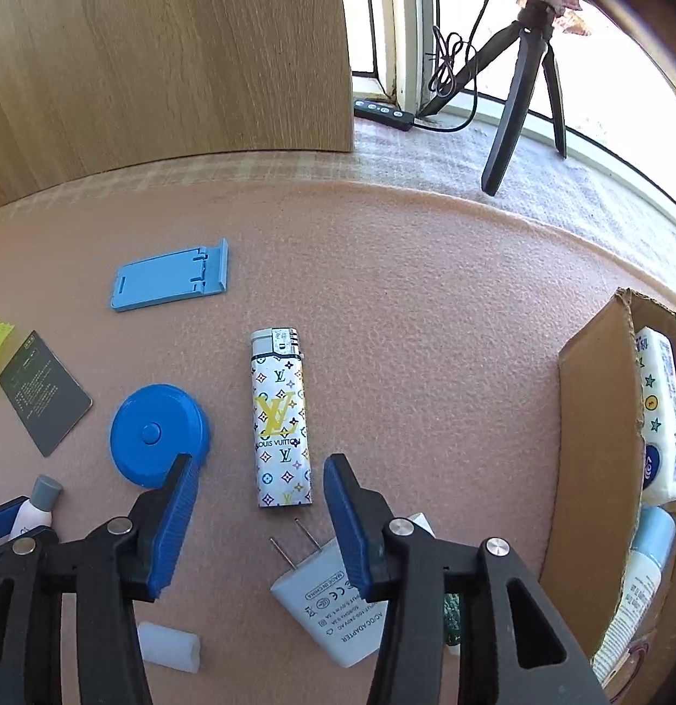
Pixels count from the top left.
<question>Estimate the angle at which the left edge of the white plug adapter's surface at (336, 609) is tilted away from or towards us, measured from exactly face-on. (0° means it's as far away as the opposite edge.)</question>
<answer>towards by 2 degrees</answer>
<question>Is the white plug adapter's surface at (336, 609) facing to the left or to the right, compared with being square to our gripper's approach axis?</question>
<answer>left</answer>
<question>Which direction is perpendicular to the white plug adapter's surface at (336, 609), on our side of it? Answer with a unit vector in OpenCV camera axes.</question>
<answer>[0.03, -0.42, -0.91]</answer>
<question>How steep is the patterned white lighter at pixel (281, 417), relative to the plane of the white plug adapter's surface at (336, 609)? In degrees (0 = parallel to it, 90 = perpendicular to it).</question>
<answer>1 degree</answer>
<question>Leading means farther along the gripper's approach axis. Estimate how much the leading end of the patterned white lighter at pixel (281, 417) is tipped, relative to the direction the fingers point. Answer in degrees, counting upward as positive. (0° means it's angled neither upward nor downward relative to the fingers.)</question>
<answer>52</answer>
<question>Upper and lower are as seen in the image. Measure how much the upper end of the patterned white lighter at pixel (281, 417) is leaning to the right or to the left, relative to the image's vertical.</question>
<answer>left by 6 degrees</answer>
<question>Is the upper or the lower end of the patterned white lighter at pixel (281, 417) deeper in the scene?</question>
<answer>upper</answer>
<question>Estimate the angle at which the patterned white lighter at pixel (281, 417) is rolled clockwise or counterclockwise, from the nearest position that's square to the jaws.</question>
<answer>CCW by 6 degrees</answer>
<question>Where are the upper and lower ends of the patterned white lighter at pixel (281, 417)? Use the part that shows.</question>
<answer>(272, 328) and (290, 507)</answer>
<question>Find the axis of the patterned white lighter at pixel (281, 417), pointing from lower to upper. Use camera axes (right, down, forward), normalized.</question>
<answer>[-0.17, -0.89, 0.42]</answer>
